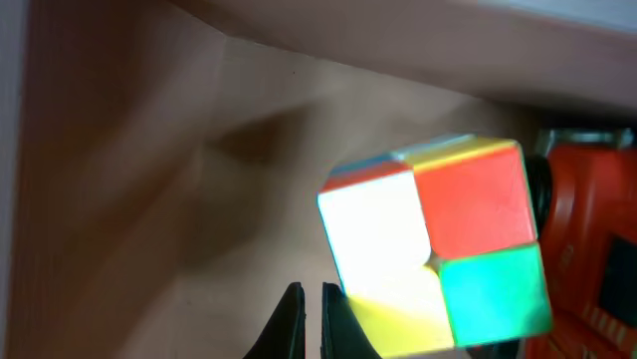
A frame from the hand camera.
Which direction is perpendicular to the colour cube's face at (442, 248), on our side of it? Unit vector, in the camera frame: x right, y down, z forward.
(-0.10, 0.12, -0.99)
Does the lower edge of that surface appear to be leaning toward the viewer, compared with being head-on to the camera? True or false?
False
